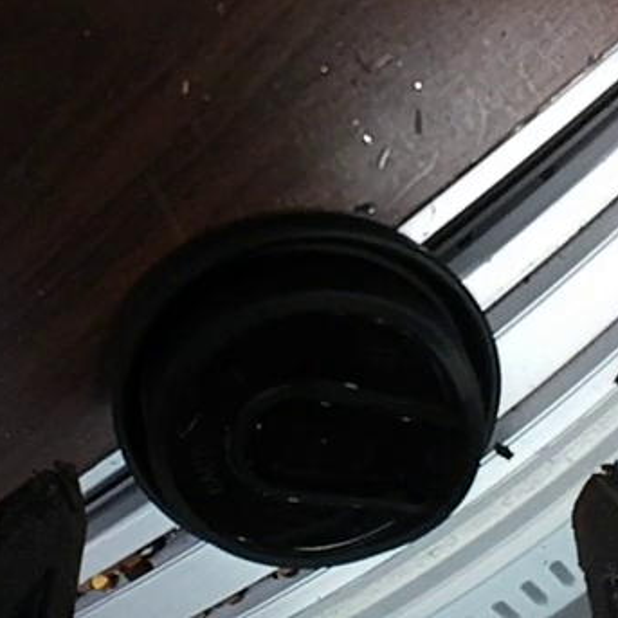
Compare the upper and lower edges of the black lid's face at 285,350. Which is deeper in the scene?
lower
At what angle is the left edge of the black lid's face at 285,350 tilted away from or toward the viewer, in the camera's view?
toward by 1°
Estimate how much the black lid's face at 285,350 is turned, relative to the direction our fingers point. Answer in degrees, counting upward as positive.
15
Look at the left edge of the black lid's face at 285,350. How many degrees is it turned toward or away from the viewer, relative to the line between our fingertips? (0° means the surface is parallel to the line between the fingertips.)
toward by 6°
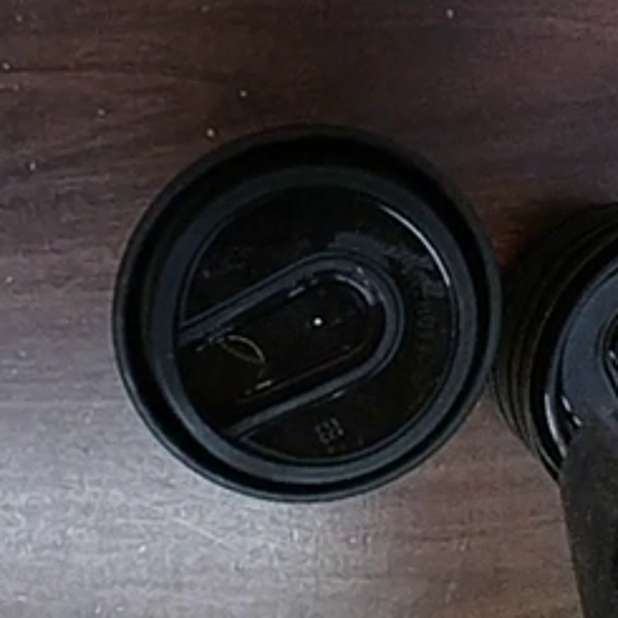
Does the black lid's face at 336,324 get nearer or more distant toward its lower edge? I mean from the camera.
more distant
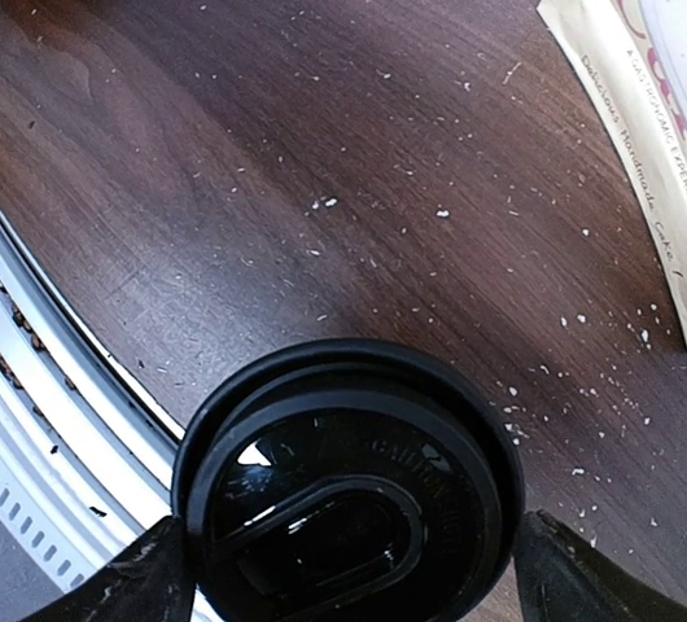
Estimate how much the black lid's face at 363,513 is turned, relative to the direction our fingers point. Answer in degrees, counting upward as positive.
24
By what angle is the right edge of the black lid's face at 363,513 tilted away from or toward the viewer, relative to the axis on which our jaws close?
toward by 2°
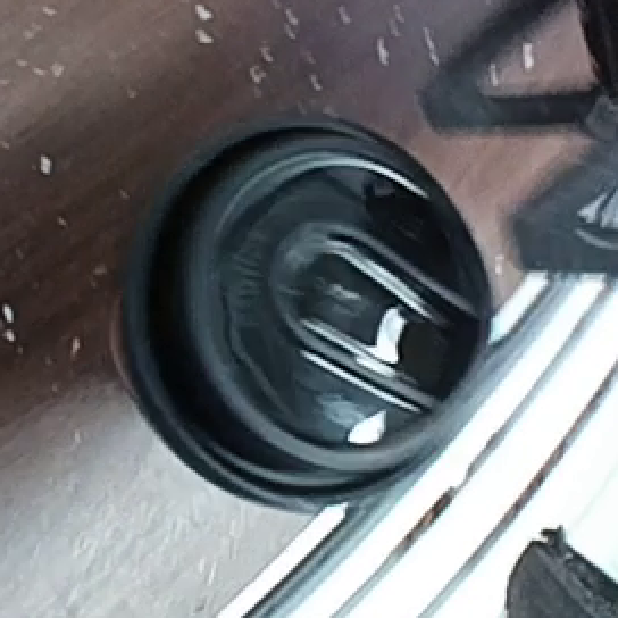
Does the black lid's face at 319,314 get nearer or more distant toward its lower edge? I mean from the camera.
nearer
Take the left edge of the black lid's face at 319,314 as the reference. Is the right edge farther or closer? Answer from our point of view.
farther
